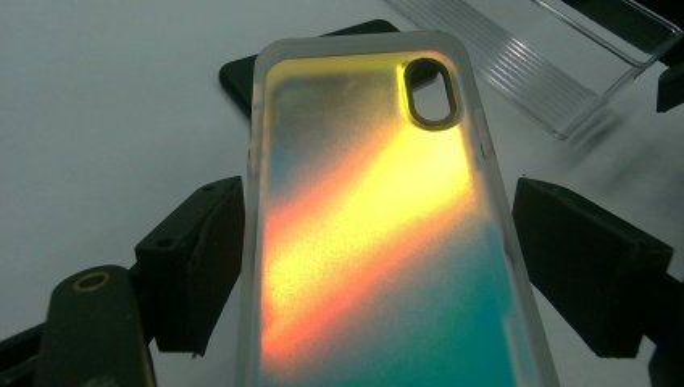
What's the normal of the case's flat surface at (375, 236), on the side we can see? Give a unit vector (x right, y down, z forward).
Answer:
[-0.03, -0.41, -0.91]
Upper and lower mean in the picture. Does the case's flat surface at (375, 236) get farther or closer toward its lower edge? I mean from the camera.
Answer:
closer
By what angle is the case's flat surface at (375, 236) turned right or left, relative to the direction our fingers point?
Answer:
left by 2°
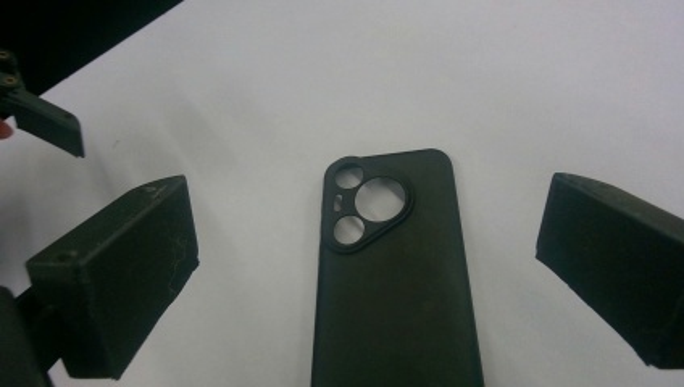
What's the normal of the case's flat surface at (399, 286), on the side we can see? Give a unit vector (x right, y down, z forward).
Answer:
[-0.24, -0.49, -0.84]
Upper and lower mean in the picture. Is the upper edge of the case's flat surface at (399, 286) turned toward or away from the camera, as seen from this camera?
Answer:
away
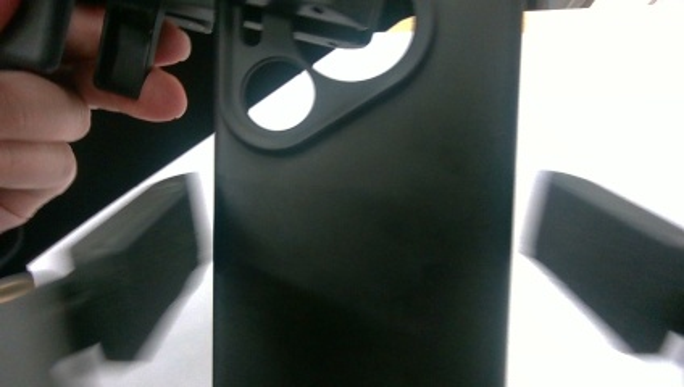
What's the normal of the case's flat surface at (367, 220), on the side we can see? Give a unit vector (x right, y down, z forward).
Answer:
[-0.19, 0.09, -0.98]
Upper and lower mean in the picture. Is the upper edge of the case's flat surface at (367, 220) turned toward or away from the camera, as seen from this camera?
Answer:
toward
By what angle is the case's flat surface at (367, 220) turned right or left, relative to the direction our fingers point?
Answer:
left by 12°
